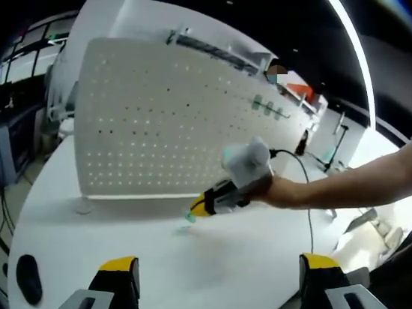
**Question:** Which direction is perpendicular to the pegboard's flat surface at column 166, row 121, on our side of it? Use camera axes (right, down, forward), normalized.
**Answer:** (0.40, 0.46, -0.80)

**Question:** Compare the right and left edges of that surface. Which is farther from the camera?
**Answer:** Right

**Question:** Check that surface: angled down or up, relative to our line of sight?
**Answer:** Down

